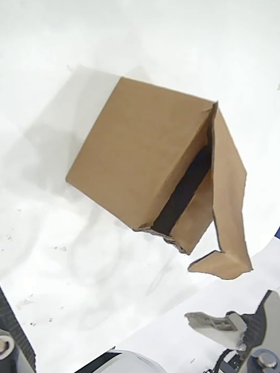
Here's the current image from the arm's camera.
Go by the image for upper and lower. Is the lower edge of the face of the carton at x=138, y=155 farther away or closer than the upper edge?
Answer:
Closer
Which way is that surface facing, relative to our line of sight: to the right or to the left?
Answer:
Left
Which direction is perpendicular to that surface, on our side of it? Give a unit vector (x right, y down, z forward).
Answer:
(-0.49, -0.35, -0.80)
